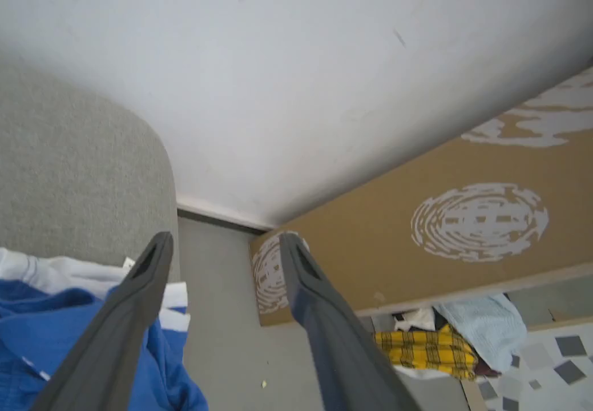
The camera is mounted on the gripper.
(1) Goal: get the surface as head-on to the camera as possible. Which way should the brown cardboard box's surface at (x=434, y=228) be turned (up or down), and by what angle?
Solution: turn it 10 deg down
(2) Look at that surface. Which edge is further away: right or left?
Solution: the left edge
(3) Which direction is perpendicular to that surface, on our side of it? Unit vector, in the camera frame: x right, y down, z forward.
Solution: [-0.59, -0.22, -0.77]
